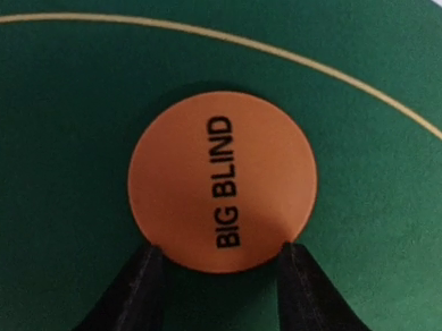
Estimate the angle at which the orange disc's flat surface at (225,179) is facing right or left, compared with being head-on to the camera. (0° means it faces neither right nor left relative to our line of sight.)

5° right

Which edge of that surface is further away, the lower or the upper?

Lower

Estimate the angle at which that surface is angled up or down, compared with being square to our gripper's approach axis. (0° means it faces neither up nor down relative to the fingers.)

31° up

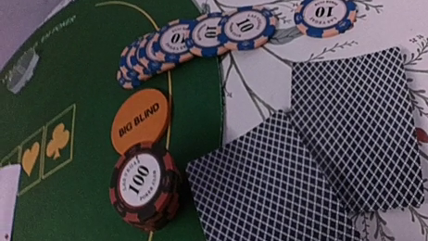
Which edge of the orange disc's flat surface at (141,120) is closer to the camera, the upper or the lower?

Lower

